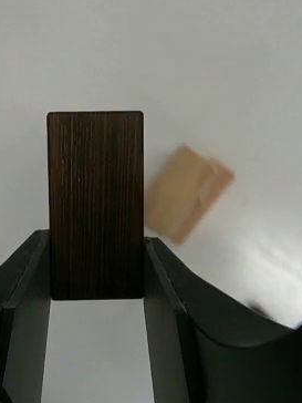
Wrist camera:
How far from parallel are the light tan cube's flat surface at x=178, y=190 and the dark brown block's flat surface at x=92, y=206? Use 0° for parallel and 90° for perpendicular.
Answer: 23 degrees
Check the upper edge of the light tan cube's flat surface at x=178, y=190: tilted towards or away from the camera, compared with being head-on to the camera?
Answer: away
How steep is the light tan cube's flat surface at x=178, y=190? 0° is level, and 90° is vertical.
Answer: 1 degree
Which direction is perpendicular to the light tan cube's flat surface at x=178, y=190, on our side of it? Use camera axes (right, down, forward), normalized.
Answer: x=-0.12, y=-0.15, z=-0.98
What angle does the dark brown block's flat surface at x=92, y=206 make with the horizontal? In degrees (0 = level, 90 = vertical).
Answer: 23 degrees
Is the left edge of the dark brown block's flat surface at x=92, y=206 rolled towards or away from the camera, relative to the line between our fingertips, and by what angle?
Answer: 0 degrees
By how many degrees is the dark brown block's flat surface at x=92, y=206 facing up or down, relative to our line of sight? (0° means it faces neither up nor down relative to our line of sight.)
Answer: 10 degrees down
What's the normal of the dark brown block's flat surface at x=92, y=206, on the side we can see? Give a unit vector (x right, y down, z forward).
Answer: x=0.12, y=0.17, z=-0.98
